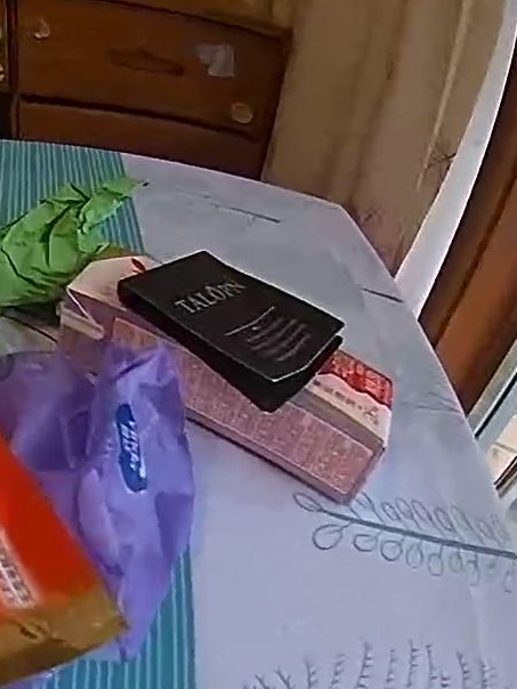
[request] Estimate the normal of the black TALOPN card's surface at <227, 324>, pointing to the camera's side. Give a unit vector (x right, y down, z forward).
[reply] (0.32, -0.79, -0.53)
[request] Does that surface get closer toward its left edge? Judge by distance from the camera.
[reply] Yes
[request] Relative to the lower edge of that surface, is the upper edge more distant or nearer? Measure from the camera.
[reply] More distant
